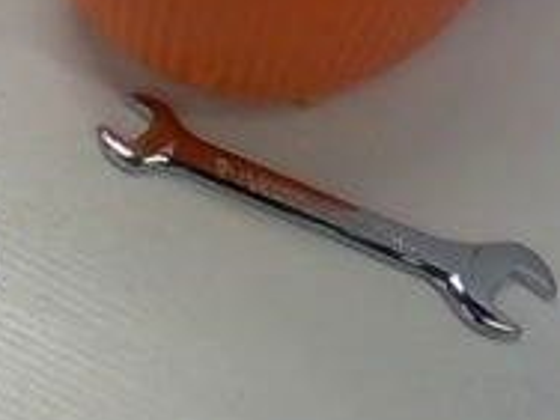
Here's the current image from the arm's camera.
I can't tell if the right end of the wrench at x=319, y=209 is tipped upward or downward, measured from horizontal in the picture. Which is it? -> Down.
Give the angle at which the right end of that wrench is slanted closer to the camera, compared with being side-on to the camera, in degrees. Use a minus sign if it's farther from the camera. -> -2
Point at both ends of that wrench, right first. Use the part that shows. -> x=547, y=310 and x=105, y=116
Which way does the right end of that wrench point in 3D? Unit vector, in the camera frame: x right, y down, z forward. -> (0.90, 0.43, 0.01)
